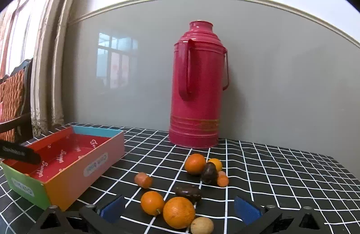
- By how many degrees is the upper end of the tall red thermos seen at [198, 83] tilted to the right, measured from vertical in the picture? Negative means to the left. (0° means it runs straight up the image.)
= 6
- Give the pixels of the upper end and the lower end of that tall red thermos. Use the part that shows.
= [204, 20] and [191, 148]
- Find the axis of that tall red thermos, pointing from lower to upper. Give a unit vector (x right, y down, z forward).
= x=0.08, y=-0.98, z=-0.19
